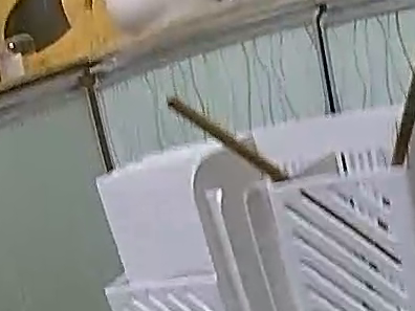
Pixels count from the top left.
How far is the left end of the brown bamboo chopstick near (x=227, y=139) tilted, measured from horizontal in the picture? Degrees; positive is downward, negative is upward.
-34
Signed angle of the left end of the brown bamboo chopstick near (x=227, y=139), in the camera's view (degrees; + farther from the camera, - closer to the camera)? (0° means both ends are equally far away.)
-8
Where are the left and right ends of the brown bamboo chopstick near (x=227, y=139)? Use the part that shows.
(x=167, y=98) and (x=287, y=180)
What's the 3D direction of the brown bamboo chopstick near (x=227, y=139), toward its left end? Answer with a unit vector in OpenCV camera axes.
x=-0.82, y=-0.56, z=-0.12
